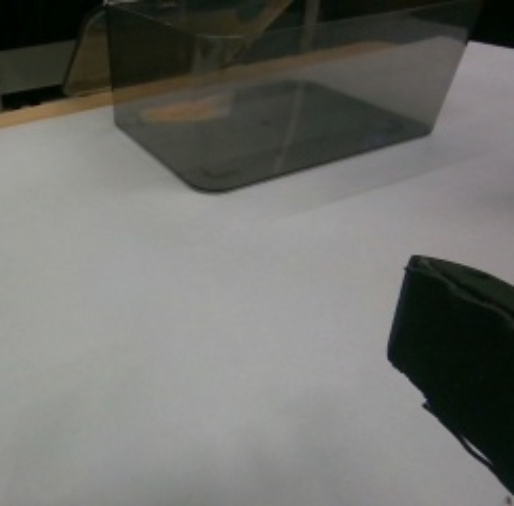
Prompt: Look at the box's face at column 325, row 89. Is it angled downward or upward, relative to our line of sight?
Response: Down

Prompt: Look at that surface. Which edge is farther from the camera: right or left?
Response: Right

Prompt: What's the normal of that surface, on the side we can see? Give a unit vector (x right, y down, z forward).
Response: x=0.59, y=0.55, z=-0.59

